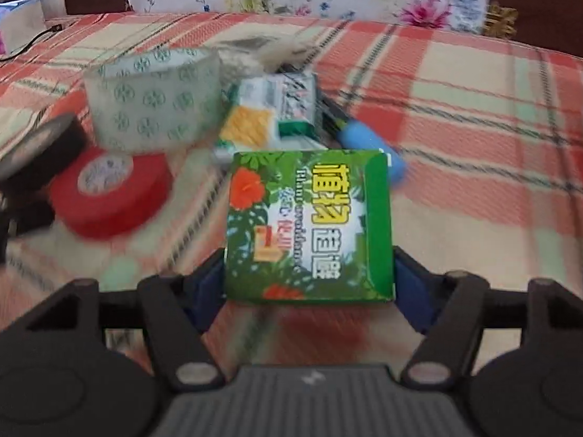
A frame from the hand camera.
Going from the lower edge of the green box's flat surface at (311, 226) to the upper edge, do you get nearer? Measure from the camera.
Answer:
no
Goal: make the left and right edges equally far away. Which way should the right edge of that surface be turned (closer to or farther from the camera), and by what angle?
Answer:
turn it farther from the camera by 4 deg
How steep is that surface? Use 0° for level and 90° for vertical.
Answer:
25 deg
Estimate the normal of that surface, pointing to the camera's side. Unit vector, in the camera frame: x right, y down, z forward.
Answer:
(-0.11, -0.27, -0.96)
